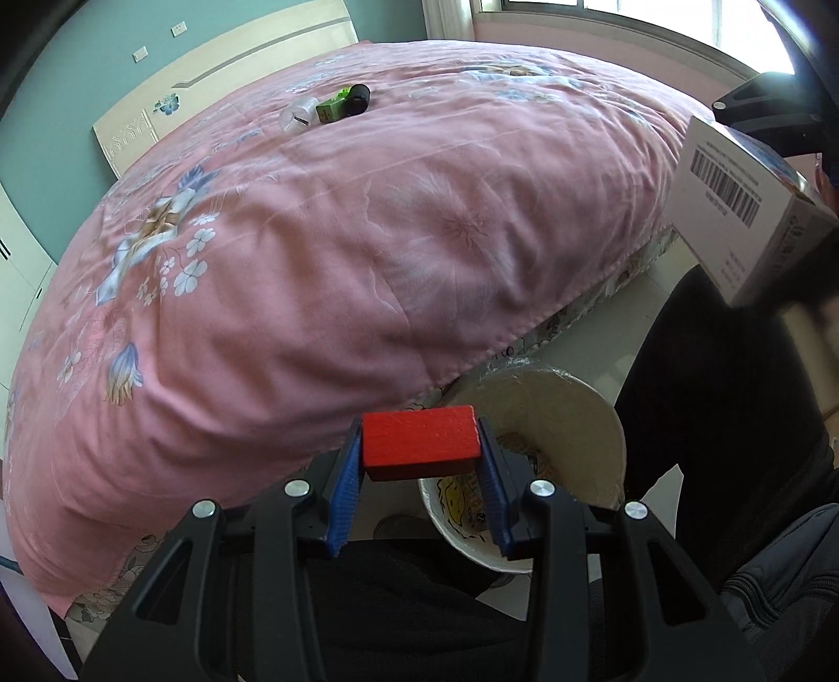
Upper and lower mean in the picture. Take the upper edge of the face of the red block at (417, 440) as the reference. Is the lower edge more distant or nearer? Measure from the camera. Nearer.
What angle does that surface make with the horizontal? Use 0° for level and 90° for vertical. 9°.
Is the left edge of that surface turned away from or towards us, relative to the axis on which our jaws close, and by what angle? Away by 2°.
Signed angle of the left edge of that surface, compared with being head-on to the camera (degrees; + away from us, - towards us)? 3
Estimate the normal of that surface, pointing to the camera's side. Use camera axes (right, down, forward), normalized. [-0.04, -0.63, -0.78]
